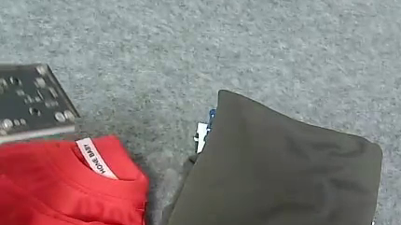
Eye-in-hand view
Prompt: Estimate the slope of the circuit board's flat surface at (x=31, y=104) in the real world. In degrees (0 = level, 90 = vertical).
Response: 15°

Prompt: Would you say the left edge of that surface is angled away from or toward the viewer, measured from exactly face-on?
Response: toward

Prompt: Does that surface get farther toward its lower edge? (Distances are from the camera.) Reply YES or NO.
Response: NO

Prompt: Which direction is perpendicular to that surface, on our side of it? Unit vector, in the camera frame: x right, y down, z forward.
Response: [0.39, -0.60, -0.70]

